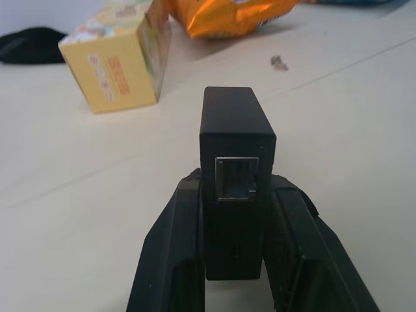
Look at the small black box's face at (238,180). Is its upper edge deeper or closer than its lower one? Closer.
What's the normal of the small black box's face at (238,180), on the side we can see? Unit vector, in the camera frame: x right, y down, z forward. x=-0.03, y=0.24, z=-0.97
